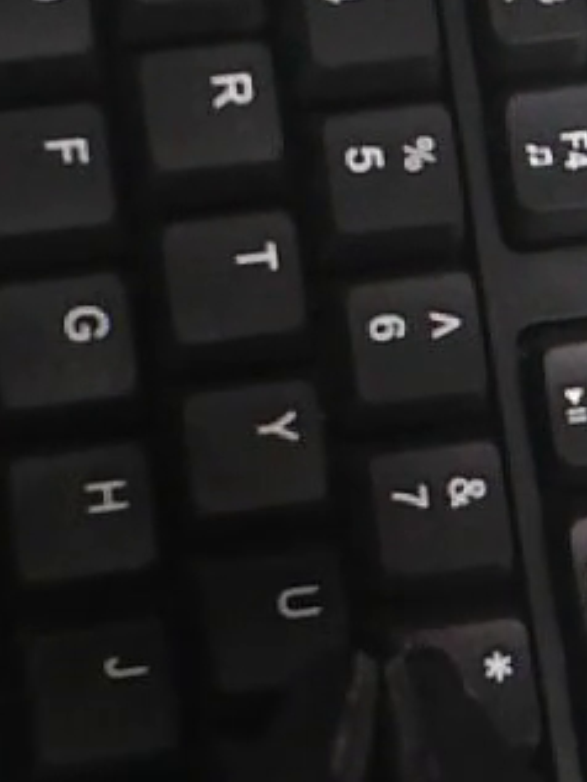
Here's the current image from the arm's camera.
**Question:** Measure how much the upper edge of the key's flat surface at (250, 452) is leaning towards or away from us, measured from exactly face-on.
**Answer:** 8° away

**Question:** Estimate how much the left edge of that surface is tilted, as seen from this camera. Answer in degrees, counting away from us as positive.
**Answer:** 0

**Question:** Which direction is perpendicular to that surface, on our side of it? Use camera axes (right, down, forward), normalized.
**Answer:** x=0.04, y=-0.18, z=-0.98

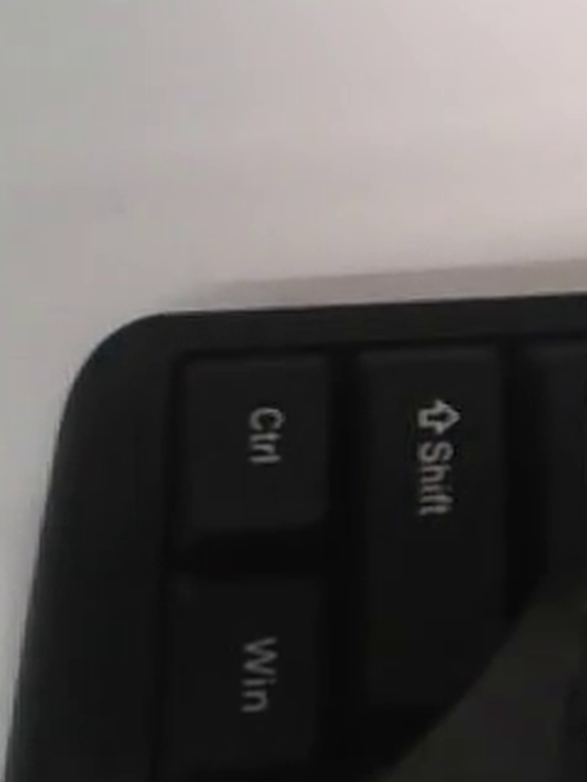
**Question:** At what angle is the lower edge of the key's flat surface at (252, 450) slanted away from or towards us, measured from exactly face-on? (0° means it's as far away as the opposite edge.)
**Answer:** 15° towards

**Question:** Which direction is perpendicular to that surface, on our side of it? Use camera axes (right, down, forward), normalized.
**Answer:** x=-0.37, y=-0.28, z=-0.89

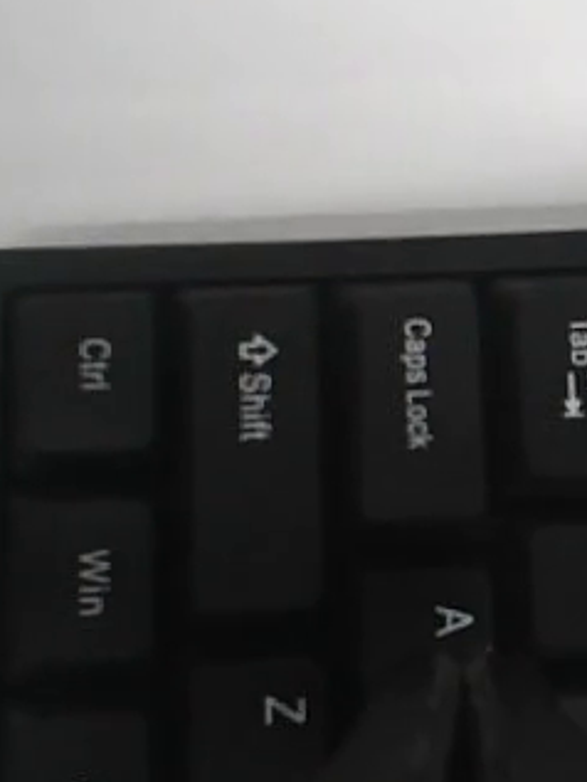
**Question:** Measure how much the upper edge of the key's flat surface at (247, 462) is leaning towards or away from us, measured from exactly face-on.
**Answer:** 11° away

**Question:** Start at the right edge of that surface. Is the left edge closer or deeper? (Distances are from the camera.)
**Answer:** Deeper

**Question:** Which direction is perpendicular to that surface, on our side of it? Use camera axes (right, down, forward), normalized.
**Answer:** x=-0.12, y=-0.24, z=-0.96

